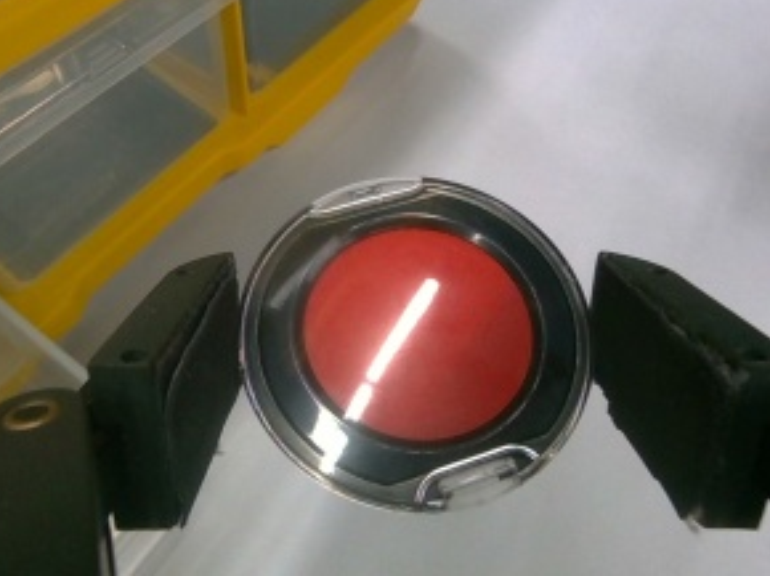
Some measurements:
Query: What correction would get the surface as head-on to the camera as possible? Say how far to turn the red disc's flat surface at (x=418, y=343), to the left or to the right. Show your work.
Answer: Normal (right, down, forward): x=0.07, y=-0.38, z=-0.92
Result: Turn it to the left by 7 deg
